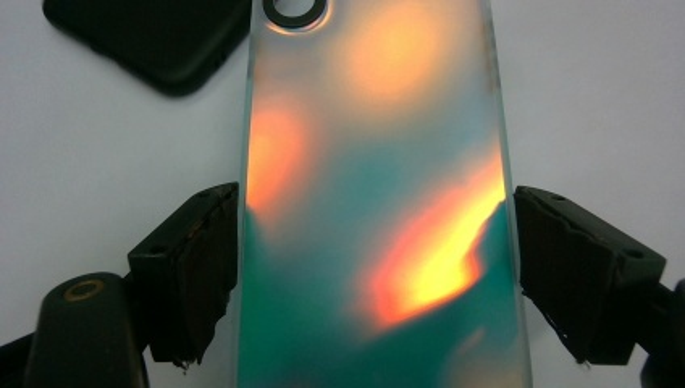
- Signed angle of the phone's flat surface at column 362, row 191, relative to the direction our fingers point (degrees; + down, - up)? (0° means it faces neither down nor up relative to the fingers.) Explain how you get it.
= Normal (right, down, forward): x=-0.01, y=-0.22, z=-0.97
Fingers: x=0.00, y=-0.30, z=0.95
Result: -30
